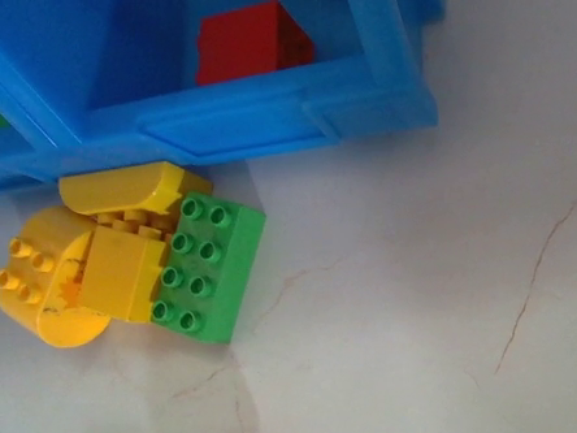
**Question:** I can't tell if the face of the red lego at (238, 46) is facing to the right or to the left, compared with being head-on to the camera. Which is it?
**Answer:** to the left

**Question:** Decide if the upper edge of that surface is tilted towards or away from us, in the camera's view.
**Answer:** away from us

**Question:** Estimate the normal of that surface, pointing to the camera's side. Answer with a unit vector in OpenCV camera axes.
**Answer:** (-0.50, -0.20, -0.84)

